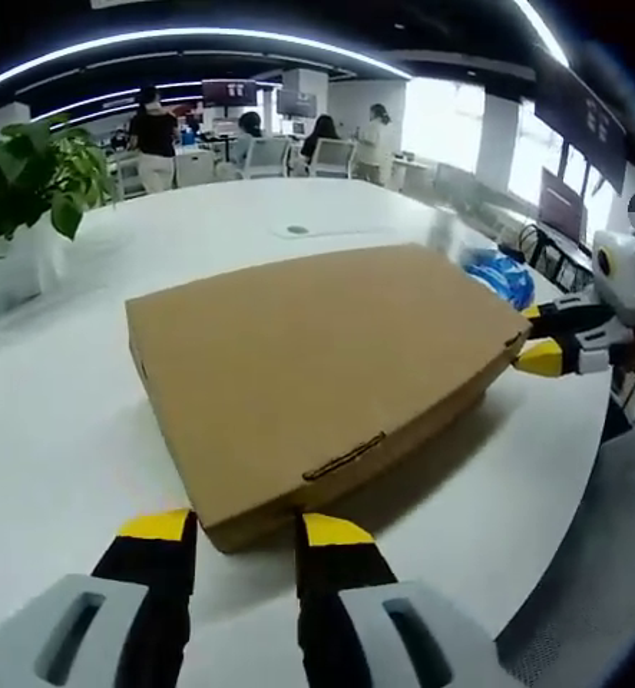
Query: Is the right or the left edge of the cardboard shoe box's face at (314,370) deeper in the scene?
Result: The right edge
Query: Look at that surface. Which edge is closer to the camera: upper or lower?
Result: The lower edge
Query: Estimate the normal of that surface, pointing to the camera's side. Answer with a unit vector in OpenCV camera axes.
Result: [0.18, -0.71, -0.68]
